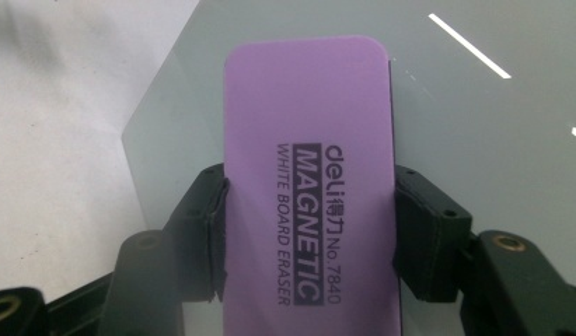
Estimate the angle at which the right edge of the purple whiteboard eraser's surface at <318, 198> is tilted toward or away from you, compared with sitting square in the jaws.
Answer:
9° toward me
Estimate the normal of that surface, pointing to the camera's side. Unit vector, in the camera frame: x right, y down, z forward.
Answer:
[-0.12, -0.06, -0.99]
